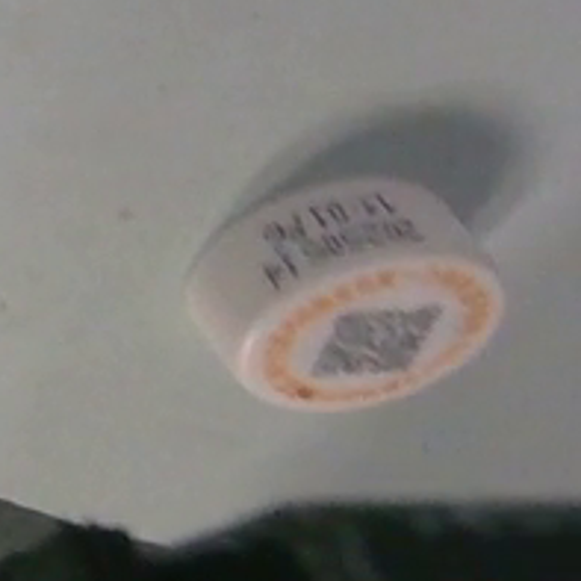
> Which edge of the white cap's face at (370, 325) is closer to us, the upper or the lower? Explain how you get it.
Normal (right, down, forward): [0.42, 0.69, -0.59]
Result: Upper
